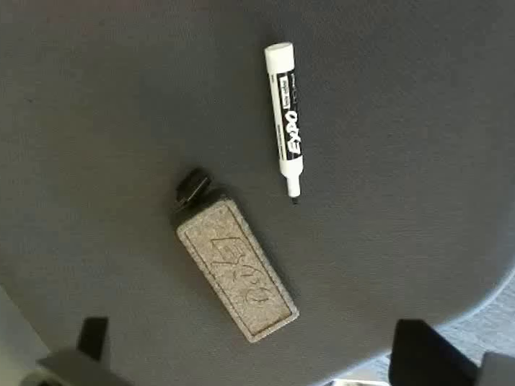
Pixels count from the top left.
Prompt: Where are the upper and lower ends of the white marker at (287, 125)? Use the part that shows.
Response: (278, 43) and (295, 202)

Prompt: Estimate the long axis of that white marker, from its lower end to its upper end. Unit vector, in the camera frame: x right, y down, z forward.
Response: x=-0.14, y=-0.90, z=-0.42

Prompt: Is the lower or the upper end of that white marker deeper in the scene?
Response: Lower.

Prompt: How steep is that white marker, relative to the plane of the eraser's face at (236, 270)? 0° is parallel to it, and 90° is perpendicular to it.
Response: 4°.

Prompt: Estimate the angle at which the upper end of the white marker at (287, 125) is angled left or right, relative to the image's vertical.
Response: Left by 6°.

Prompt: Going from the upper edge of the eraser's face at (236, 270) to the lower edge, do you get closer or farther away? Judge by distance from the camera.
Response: Farther away.

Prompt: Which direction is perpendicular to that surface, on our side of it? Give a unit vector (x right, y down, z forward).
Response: x=0.28, y=0.30, z=-0.91

